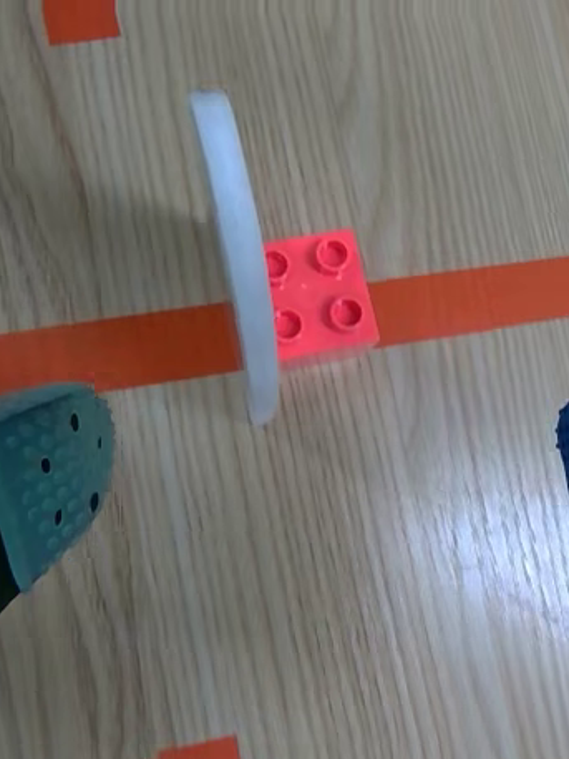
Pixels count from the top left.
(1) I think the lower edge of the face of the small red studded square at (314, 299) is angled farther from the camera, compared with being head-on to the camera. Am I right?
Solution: No.
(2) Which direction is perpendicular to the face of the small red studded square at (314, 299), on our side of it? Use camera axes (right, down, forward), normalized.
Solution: [0.04, -0.14, -0.99]
